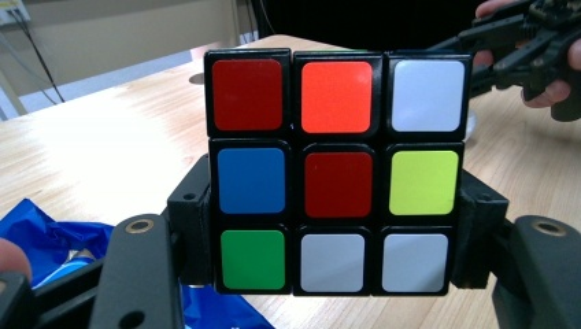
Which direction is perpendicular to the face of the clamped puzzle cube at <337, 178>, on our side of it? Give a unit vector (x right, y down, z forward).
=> [-0.03, 0.19, -0.98]
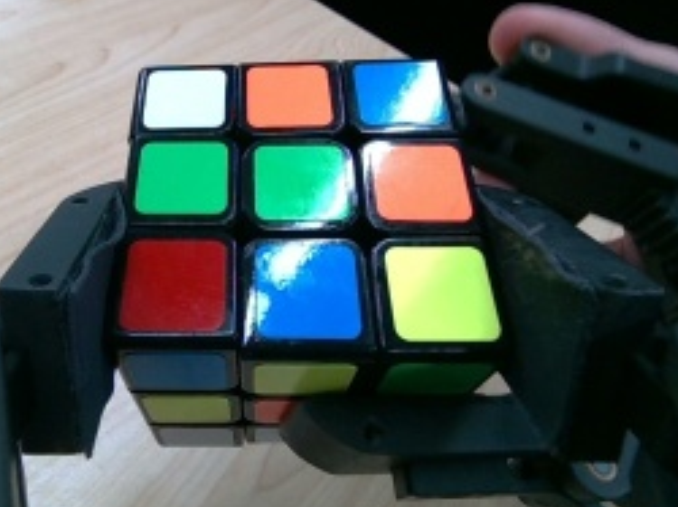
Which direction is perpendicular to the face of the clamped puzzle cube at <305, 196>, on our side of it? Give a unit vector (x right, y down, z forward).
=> [0.11, -0.45, -0.89]
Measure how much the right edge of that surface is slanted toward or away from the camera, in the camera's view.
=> 4 deg away
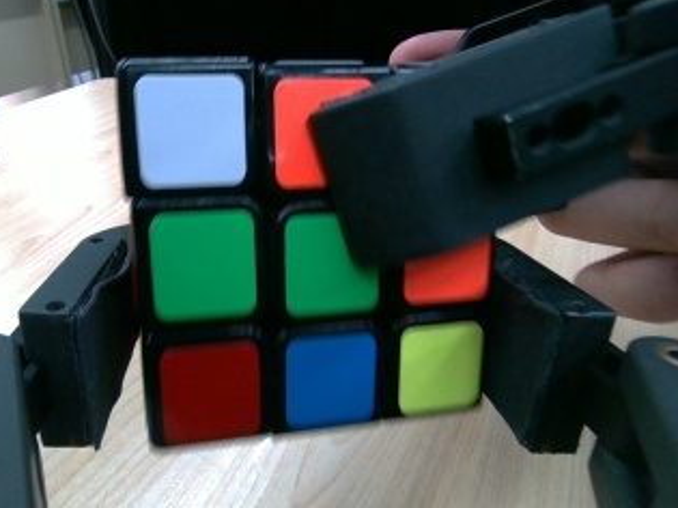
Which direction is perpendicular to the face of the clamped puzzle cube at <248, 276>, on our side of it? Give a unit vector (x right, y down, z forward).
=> [0.31, 0.22, -0.92]
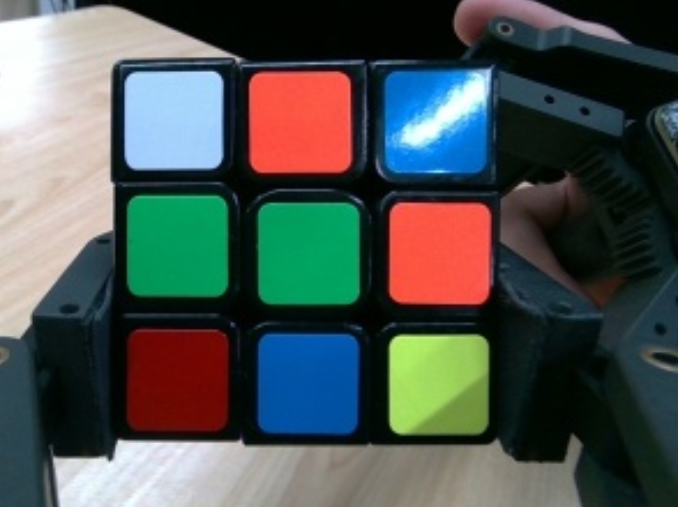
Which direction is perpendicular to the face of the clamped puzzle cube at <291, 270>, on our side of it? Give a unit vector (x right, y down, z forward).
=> [0.15, 0.01, -0.99]
